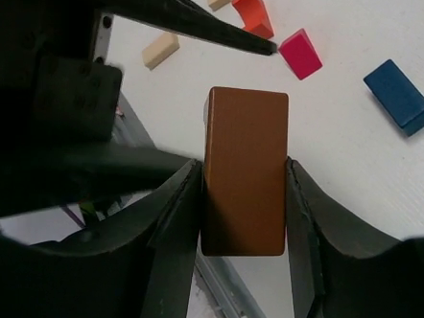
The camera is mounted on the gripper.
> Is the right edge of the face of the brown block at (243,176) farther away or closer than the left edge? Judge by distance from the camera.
Farther away
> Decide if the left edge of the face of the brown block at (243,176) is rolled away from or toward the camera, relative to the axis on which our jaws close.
Toward
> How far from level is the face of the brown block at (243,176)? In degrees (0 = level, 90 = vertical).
46 degrees
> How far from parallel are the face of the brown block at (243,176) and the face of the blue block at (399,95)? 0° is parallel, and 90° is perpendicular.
45 degrees
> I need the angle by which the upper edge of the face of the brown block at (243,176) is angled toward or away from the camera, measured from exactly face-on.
0 degrees
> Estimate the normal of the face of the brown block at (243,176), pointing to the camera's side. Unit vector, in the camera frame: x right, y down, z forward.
x=0.08, y=-0.05, z=-1.00
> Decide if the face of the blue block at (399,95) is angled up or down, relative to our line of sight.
Up
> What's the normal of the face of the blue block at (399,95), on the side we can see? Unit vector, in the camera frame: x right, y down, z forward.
x=-0.63, y=-0.20, z=-0.75
